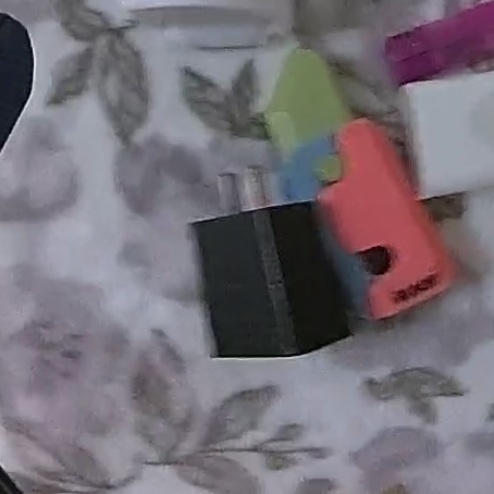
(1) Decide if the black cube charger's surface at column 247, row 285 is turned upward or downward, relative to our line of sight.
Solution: Down
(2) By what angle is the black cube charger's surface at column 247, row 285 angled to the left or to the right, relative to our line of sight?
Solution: 42° left
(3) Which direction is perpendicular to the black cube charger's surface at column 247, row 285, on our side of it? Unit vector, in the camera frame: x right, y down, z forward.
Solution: [-0.66, 0.15, -0.74]
